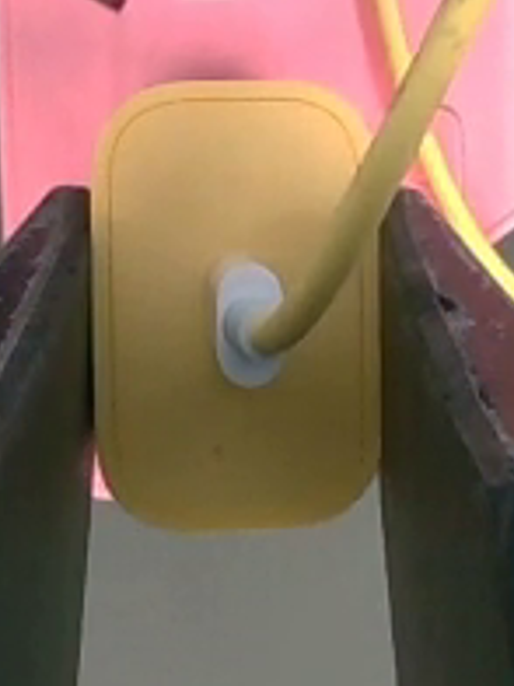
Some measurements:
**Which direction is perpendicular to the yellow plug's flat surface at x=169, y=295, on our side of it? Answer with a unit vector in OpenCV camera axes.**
[0.08, 0.21, -0.97]

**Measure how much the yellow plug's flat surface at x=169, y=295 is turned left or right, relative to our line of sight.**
1 degree right.

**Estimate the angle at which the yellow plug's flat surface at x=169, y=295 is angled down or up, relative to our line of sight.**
10 degrees down.

